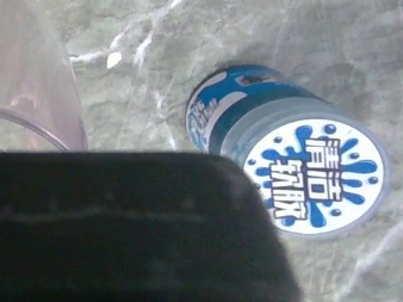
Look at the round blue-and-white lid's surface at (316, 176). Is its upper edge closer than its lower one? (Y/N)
Y

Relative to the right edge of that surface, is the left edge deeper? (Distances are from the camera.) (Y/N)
N

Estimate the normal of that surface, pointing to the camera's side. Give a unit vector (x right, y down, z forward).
[0.30, 0.44, -0.85]

